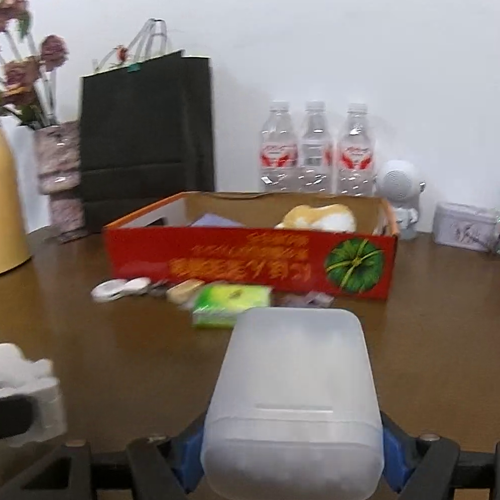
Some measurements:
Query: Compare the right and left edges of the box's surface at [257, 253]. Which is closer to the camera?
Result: the right edge
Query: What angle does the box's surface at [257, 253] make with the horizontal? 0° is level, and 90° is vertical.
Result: 88 degrees
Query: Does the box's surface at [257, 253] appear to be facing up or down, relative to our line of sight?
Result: down
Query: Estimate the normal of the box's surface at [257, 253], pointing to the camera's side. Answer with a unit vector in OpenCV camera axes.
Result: [-0.26, 0.35, -0.90]
